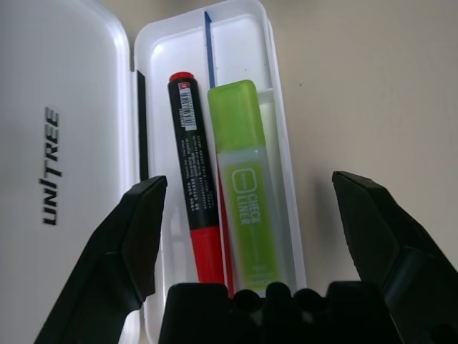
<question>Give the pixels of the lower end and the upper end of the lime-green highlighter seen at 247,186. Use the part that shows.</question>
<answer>264,294 and 231,82</answer>
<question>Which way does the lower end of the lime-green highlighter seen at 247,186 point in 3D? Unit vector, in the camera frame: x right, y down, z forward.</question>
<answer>x=0.15, y=0.99, z=-0.04</answer>
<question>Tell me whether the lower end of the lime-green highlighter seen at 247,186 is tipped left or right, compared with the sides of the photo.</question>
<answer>Right</answer>
